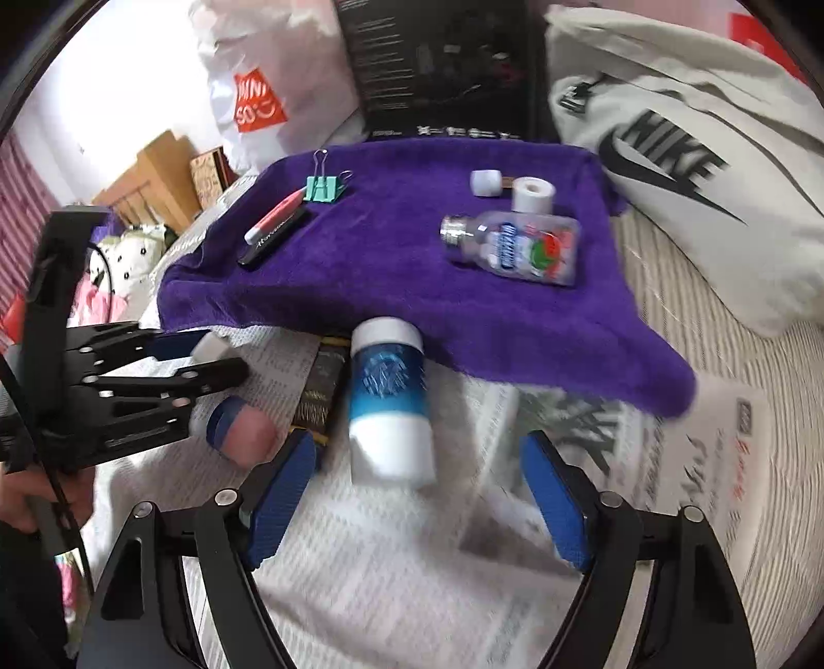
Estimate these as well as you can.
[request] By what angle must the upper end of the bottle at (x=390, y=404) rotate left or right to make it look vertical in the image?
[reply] Turn it 3° right.
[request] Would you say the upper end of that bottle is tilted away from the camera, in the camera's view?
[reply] Yes.
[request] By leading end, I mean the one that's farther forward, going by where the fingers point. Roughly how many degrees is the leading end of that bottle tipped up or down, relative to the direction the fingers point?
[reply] 45° up.
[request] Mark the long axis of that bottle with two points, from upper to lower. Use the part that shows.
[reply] (x=386, y=316) and (x=395, y=491)
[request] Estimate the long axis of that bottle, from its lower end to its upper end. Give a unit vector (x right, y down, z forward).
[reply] x=-0.07, y=-0.83, z=0.55
